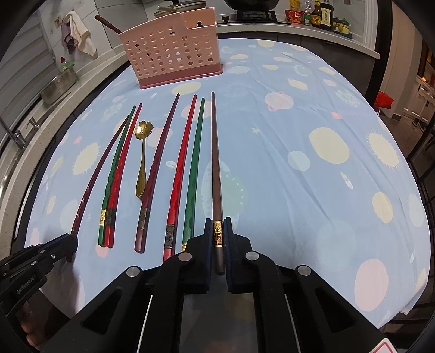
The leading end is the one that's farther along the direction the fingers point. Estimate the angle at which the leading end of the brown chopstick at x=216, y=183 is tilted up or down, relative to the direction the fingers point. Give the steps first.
Ends: upper x=212, y=91; lower x=220, y=275
Axis, lower to upper (right, down, forward): x=-0.04, y=-0.81, z=0.58
Fingers: x=0.00, y=-0.22, z=0.98
Result: up by 42 degrees
